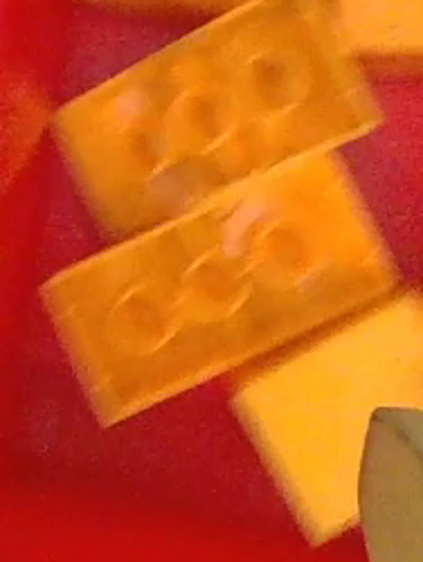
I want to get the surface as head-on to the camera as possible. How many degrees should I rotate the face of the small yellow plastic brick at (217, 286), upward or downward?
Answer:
turn it upward by 8 deg
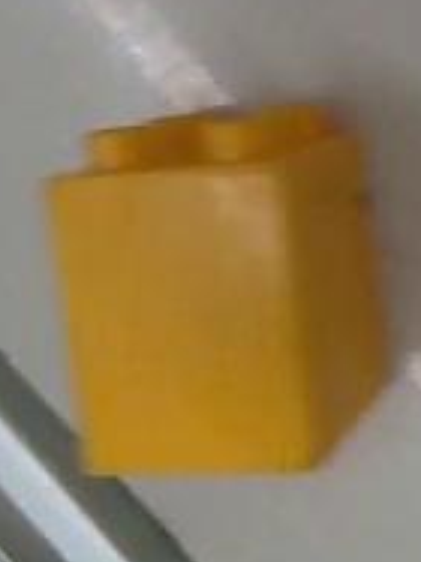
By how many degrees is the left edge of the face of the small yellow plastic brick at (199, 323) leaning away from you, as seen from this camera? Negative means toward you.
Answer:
22
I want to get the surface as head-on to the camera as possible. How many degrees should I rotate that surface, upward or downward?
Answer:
turn it upward by 16 deg
